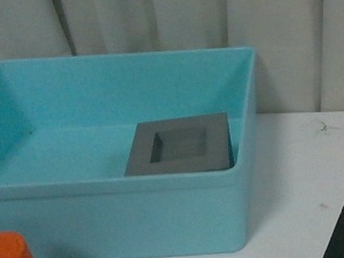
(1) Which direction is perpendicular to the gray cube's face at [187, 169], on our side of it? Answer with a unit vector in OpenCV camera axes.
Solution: x=-0.17, y=-0.83, z=-0.53
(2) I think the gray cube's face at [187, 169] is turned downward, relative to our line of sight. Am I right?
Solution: No
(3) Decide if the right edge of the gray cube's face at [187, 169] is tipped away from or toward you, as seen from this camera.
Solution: Toward
